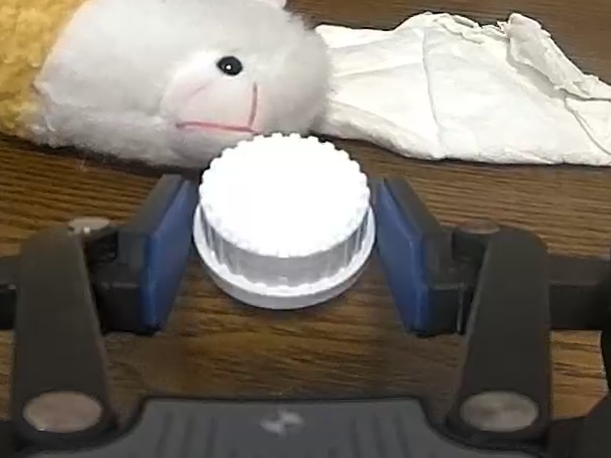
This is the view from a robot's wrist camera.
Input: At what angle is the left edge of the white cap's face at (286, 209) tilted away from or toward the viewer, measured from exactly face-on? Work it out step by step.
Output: Normal (right, down, forward): (0.04, -0.67, -0.74)
Result: toward by 2 degrees
